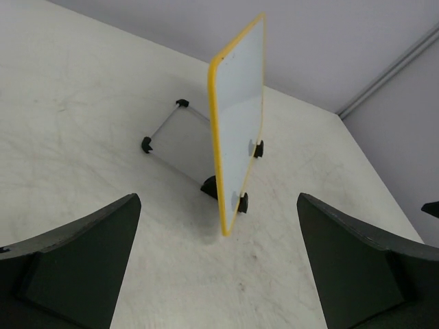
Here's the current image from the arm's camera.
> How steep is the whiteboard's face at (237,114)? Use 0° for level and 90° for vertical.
53°
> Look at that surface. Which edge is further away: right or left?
The right edge
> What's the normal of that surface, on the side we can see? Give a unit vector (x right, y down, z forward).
x=0.96, y=0.10, z=-0.26
